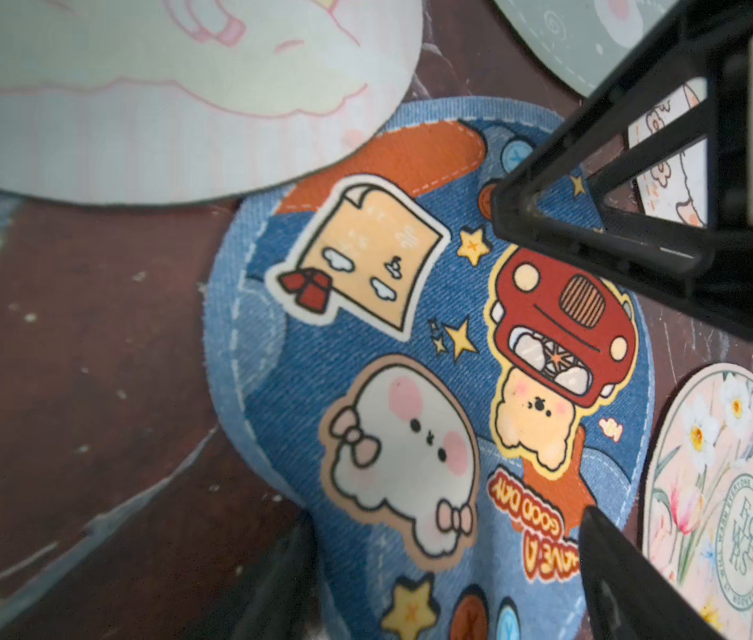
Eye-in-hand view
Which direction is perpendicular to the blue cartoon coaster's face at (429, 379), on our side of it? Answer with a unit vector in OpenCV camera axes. [0.29, -0.18, -0.94]
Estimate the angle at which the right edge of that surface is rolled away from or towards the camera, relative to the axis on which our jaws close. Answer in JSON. {"direction": "away", "degrees": 28}
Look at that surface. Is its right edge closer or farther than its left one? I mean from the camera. farther
